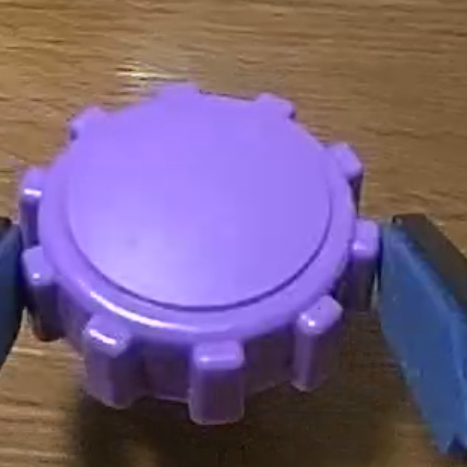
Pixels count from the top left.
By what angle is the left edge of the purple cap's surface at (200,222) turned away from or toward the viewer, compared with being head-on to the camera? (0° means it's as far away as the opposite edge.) Away from the viewer by 1°
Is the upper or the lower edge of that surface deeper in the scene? The upper edge
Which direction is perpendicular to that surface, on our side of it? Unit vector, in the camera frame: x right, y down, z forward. (0.00, -0.58, -0.82)
